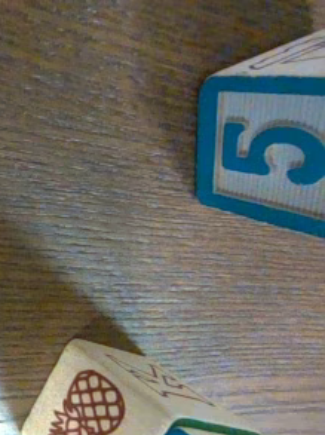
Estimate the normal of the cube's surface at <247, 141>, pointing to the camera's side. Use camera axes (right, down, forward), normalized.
(-0.69, 0.32, -0.64)
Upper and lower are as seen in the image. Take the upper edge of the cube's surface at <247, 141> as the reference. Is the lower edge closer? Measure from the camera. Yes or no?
No
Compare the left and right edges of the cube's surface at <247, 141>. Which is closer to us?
The right edge
